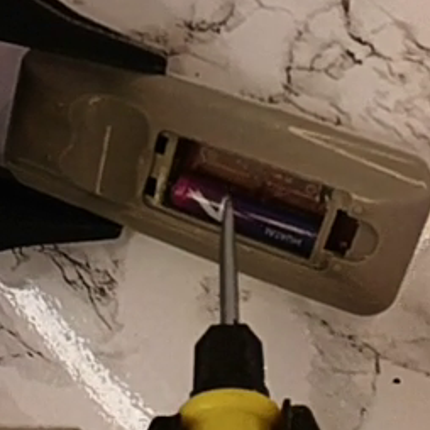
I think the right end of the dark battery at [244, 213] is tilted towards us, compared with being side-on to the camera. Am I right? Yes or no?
yes
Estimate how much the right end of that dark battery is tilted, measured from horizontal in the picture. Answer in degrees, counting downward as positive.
21
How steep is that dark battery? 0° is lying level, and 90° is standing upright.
2 degrees
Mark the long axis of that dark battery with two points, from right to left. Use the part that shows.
[317, 241] and [172, 185]
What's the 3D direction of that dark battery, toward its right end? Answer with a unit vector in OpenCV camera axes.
[0.91, 0.36, -0.21]
